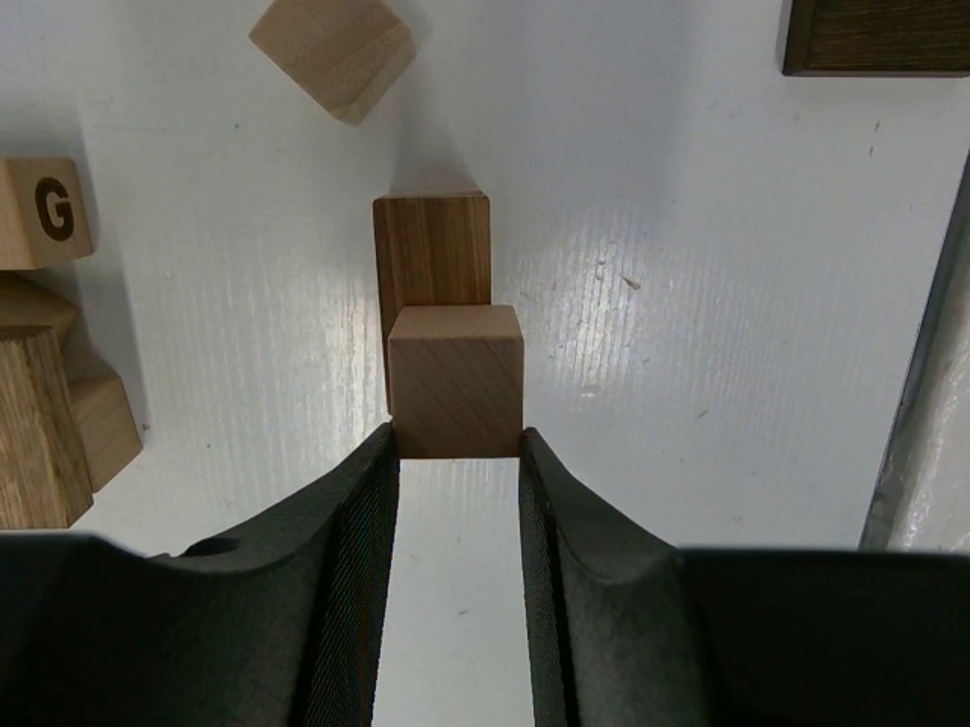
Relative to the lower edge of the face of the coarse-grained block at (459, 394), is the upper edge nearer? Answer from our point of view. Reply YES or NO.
YES
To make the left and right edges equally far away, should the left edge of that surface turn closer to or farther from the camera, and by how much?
turn it 2° farther from the camera
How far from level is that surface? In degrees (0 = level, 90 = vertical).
3°
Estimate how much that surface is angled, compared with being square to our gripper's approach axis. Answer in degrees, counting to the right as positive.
5
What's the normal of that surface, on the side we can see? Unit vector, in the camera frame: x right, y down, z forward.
(0.07, 0.27, -0.96)
